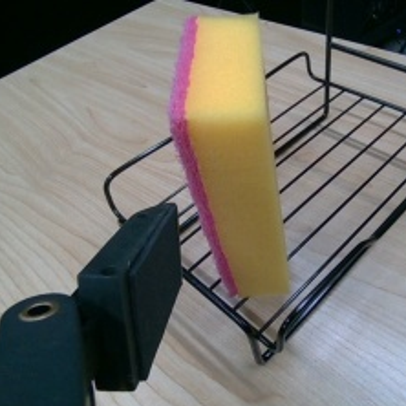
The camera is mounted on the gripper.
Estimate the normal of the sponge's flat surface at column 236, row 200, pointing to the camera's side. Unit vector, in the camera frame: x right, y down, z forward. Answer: (-0.10, 0.75, -0.66)
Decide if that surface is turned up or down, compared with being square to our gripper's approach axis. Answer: down
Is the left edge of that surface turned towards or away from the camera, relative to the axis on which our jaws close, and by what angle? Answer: 0 deg
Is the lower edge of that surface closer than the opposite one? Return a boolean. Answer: false
